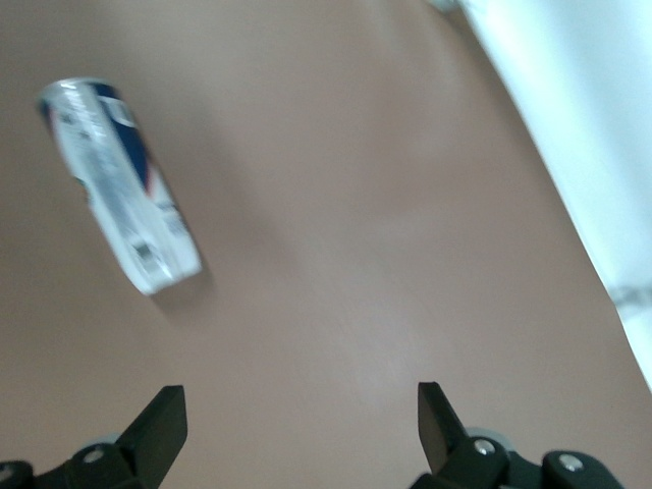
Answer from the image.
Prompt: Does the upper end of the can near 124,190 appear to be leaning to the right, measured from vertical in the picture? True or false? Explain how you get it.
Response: Ends: upper 64,79; lower 175,283
Result: False.

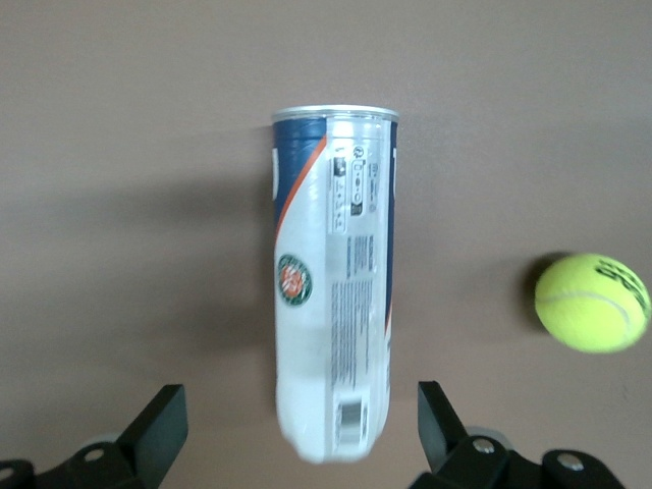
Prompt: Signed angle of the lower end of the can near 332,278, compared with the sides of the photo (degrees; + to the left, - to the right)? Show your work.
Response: Ends: lower 334,463; upper 330,105
Result: -1

